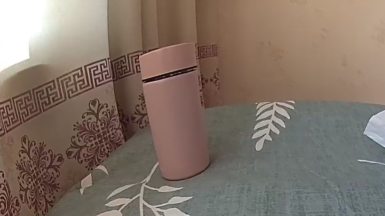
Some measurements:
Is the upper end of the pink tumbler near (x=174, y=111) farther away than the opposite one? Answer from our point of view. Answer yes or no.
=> No
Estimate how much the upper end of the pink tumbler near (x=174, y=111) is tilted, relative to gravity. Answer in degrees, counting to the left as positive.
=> -2
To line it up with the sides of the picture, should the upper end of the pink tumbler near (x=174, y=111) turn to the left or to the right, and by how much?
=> Turn it to the right by 7 deg
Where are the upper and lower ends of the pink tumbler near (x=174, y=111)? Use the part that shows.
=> (x=168, y=46) and (x=185, y=178)
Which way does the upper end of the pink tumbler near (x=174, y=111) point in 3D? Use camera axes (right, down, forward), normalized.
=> [-0.15, -0.97, -0.20]
